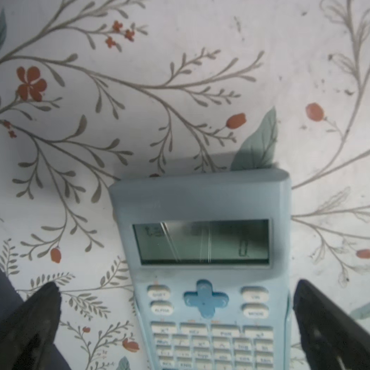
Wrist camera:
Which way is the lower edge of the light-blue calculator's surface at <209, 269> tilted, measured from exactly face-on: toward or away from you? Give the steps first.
Normal (right, down, forward): [-0.11, 0.44, -0.89]
Result: away from me

